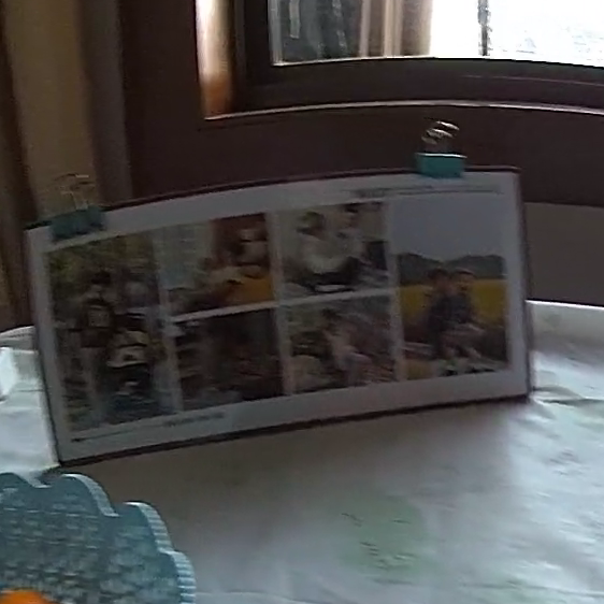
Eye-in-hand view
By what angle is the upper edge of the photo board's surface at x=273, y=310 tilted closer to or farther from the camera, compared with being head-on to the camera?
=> Closer by 1°
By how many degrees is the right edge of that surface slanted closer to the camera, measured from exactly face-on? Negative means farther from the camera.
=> -1
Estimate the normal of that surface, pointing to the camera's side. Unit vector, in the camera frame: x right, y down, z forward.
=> (0.05, 0.00, -1.00)
